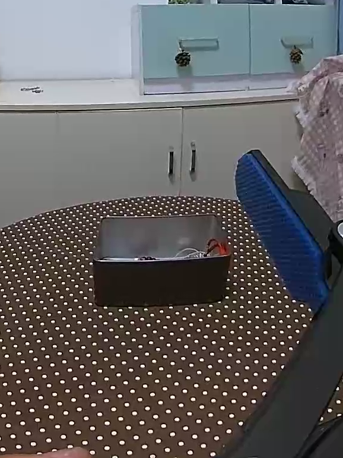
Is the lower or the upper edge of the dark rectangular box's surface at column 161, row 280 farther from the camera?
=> Lower
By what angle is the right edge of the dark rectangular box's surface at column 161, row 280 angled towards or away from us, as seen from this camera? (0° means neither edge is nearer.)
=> 5° away
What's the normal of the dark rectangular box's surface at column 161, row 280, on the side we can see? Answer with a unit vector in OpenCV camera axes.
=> (0.10, 0.52, -0.85)
